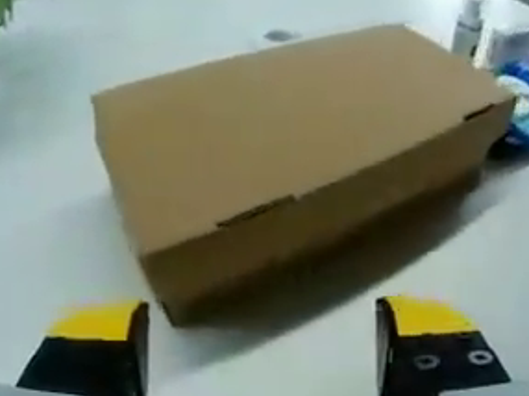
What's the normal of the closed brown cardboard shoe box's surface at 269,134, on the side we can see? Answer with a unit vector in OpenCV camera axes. (-0.01, -0.66, -0.75)
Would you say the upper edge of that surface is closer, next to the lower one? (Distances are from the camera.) nope
